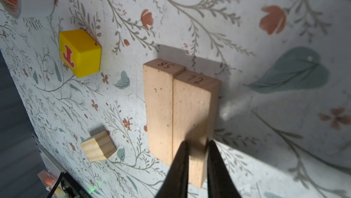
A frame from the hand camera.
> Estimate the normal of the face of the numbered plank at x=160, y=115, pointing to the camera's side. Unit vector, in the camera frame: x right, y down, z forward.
x=-0.59, y=0.45, z=-0.67
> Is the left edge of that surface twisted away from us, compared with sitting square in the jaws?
yes
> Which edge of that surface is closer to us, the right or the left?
right
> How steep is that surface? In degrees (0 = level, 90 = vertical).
1°
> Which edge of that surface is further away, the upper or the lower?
lower
